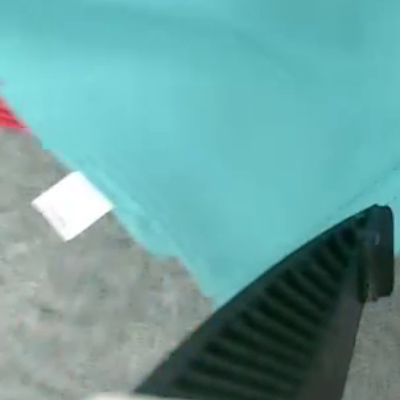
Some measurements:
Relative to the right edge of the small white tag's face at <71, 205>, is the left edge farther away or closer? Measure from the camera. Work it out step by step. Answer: Normal (right, down, forward): (-0.28, 0.27, -0.92)
Result: Farther away
